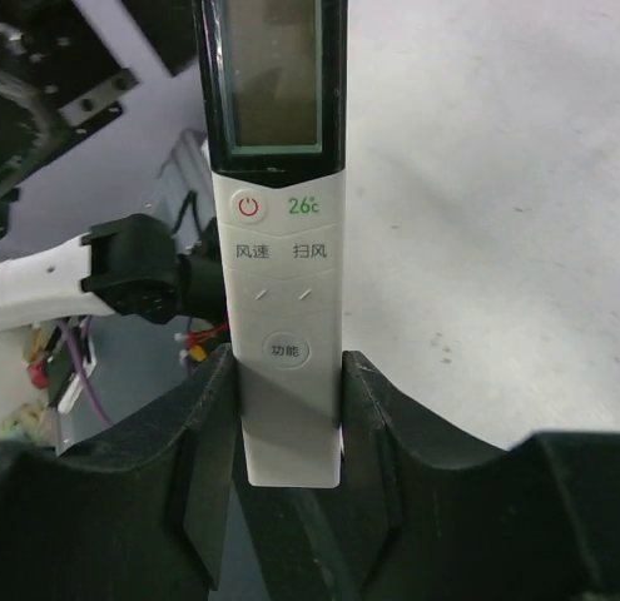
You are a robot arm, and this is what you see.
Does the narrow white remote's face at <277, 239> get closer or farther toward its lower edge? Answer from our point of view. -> Farther
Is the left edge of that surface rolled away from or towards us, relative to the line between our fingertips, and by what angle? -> Away from us by 2°
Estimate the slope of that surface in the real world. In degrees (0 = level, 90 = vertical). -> 61°
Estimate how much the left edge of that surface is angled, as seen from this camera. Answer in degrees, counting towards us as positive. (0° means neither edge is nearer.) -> -4
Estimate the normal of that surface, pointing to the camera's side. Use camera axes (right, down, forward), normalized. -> [-0.01, 0.50, -0.87]
